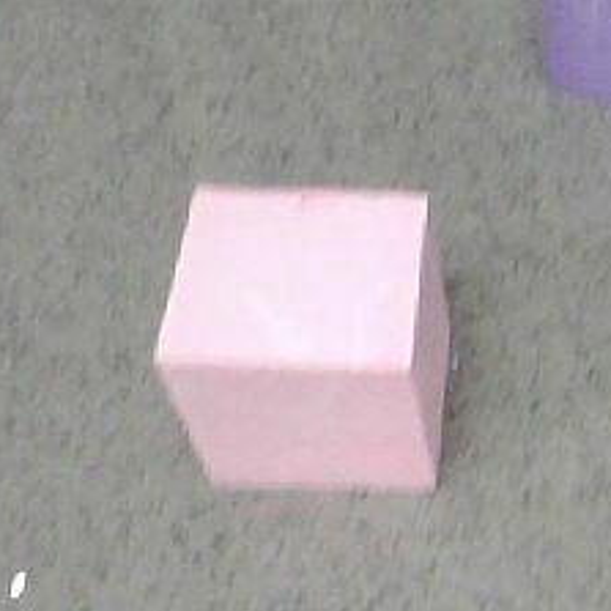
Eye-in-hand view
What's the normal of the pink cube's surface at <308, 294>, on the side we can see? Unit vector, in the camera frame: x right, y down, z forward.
(-0.17, -0.65, -0.74)
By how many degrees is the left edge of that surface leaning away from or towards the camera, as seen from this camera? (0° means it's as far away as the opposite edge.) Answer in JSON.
{"direction": "away", "degrees": 13}
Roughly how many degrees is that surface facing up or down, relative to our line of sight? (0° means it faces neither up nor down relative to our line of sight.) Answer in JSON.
{"direction": "up", "degrees": 41}
